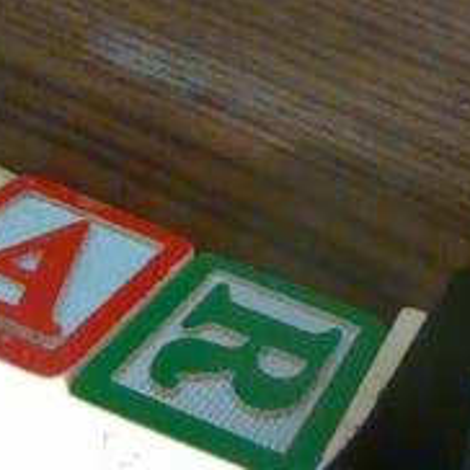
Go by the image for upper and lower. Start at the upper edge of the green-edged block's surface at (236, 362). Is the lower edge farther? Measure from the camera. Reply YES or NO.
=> NO
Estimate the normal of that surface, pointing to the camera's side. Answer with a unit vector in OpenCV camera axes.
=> x=0.09, y=-0.78, z=-0.62
